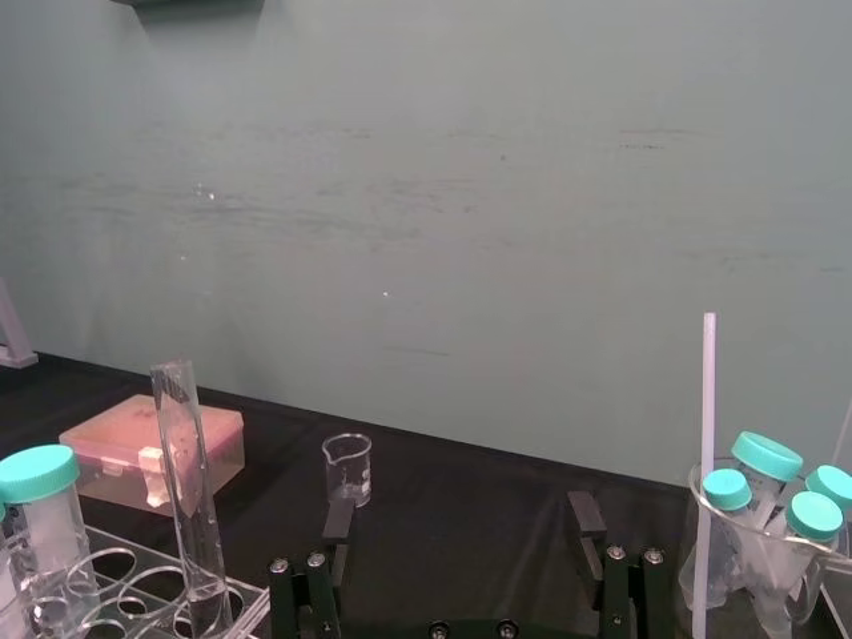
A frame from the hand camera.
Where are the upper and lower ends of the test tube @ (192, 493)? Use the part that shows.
(173, 361) and (213, 638)
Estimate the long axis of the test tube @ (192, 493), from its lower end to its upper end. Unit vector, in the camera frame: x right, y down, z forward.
x=-0.06, y=-0.99, z=-0.14
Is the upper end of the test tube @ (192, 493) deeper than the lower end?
no
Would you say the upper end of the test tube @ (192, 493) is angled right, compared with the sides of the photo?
no
